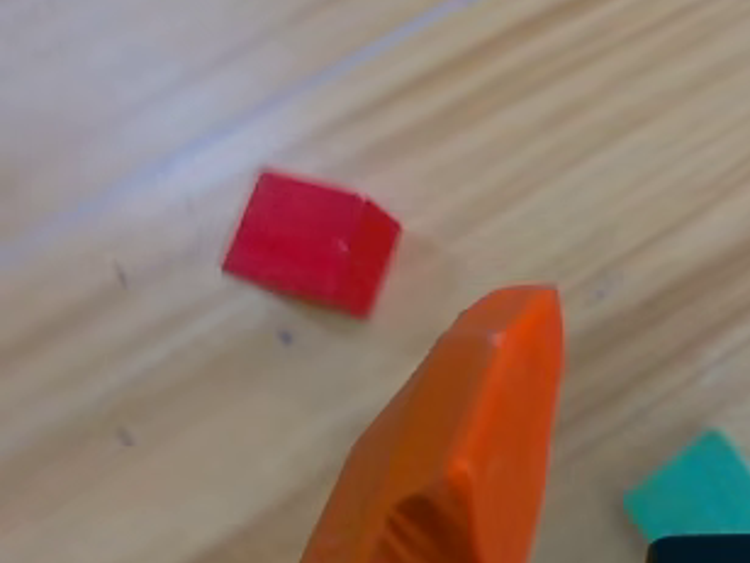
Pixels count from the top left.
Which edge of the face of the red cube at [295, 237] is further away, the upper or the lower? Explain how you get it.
Normal (right, down, forward): (-0.34, -0.22, -0.91)
Result: Upper.
